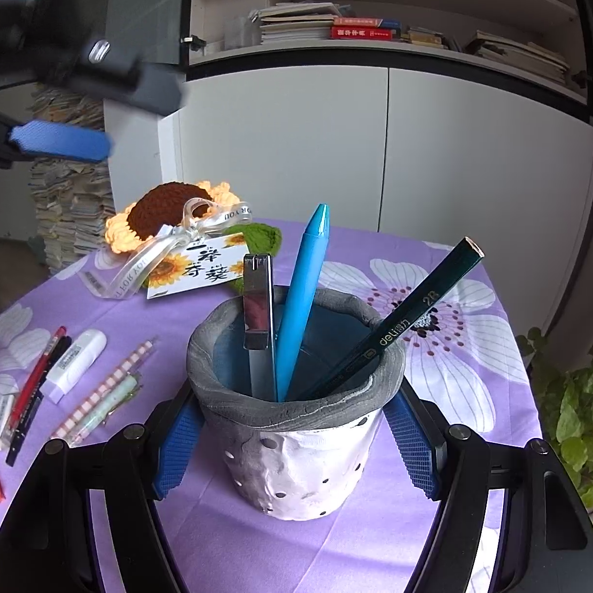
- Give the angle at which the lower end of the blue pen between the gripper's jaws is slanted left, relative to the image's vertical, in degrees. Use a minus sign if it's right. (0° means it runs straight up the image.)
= 14
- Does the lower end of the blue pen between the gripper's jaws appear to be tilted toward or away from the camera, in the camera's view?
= Away.
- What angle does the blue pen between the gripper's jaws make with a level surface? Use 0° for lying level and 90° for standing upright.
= 62°.
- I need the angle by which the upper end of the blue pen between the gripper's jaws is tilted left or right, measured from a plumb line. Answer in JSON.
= {"direction": "right", "degrees": 14}
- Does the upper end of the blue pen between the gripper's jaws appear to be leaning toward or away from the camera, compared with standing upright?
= Away.
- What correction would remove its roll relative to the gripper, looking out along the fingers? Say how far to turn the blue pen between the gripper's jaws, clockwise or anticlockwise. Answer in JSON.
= {"turn": "anticlockwise", "degrees": 13}
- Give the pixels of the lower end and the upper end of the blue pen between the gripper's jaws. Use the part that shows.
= [275, 401] and [323, 203]
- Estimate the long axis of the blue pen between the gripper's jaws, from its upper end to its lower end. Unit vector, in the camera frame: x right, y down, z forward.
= (-0.23, 0.96, 0.14)
